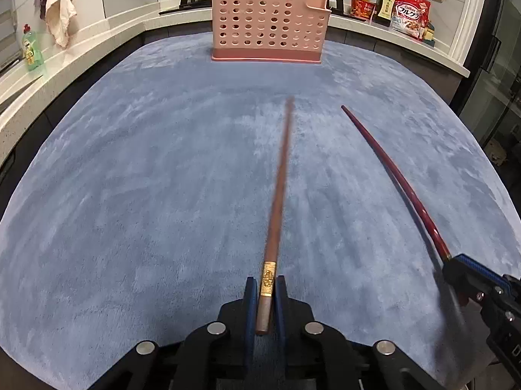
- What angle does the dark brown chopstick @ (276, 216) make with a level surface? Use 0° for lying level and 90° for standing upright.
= 1 degree
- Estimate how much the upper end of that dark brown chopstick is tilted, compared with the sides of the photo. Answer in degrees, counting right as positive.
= 7
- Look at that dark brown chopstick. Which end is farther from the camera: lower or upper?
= upper
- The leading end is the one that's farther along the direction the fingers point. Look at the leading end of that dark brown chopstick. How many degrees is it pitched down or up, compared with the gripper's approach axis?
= 42 degrees up
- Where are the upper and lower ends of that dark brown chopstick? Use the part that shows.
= (290, 96) and (260, 335)
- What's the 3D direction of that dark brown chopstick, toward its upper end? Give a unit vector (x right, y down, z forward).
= x=0.14, y=-0.77, z=0.63
